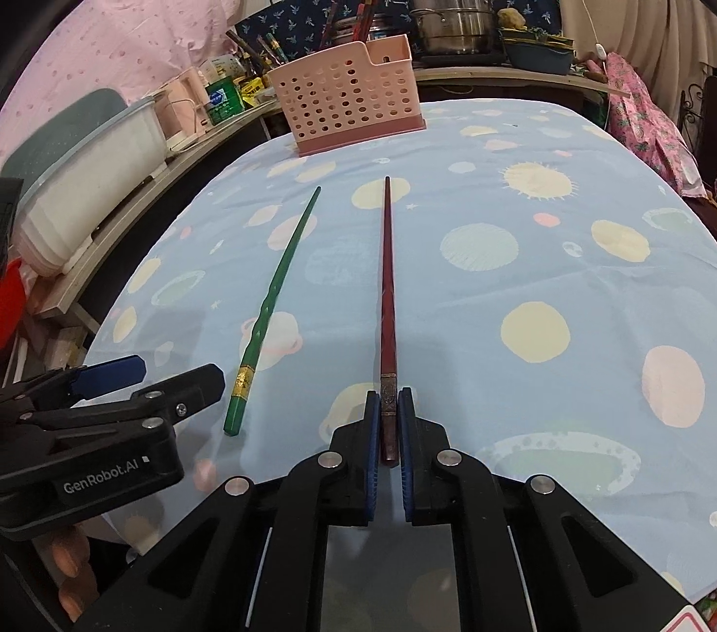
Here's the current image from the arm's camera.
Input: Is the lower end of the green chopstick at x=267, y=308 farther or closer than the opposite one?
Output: Closer.
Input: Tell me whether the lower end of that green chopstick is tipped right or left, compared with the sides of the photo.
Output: Left.
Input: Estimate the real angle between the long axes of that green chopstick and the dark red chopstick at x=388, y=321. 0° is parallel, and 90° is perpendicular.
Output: 4°.
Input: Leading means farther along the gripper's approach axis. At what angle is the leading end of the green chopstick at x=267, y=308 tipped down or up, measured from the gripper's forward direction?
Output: 39° up.
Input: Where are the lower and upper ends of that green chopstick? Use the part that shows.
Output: x=230, y=436 and x=320, y=186
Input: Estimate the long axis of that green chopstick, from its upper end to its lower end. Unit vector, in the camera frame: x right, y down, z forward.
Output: (-0.11, 0.78, -0.62)
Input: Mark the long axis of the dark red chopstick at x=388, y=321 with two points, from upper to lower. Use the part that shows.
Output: x=387, y=176 and x=389, y=467
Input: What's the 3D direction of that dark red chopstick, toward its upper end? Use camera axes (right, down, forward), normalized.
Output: (0.06, -0.76, 0.65)
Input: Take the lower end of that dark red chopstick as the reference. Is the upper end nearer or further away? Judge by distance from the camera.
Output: Further away.
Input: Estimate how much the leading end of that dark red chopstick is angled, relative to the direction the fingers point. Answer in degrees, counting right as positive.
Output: -1
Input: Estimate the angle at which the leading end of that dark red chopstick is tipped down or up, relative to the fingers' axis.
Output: 36° up.
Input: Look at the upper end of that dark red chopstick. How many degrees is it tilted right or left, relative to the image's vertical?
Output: 1° left.
